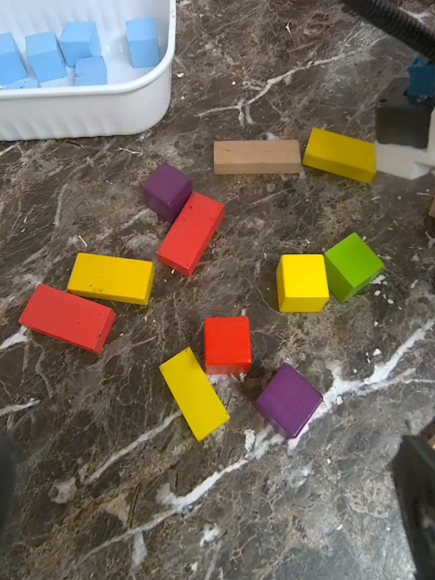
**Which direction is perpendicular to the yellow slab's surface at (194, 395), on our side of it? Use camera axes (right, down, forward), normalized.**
(-0.01, -0.35, -0.94)

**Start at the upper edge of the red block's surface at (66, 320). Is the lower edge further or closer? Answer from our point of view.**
Closer.

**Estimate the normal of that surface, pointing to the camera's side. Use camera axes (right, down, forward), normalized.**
(-0.01, -0.36, -0.93)

